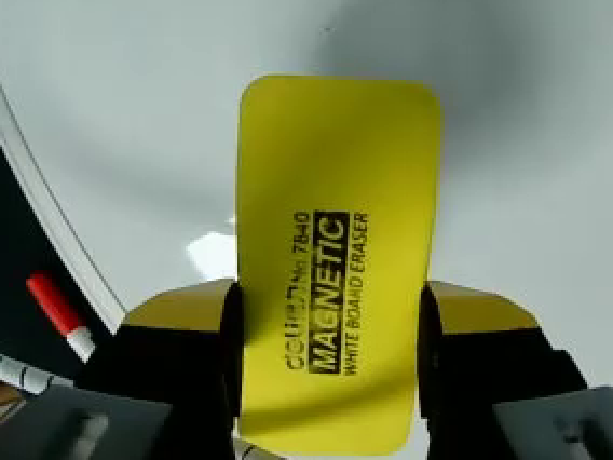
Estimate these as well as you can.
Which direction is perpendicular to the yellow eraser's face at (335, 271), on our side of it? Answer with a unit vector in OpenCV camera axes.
x=-0.10, y=0.26, z=-0.96
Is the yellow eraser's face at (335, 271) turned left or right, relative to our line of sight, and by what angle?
2° left.
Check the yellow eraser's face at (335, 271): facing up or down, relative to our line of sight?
Down.
